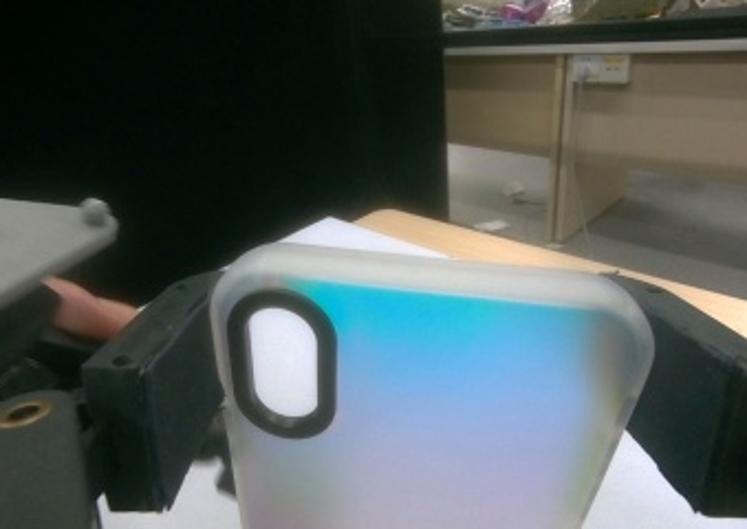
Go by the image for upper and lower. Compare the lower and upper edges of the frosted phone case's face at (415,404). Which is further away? Lower
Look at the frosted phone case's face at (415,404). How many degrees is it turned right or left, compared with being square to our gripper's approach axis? Left by 5 degrees
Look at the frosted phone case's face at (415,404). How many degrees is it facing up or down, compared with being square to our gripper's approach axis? Down by 5 degrees
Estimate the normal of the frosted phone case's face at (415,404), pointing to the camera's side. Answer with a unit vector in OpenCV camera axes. x=-0.06, y=0.39, z=-0.92
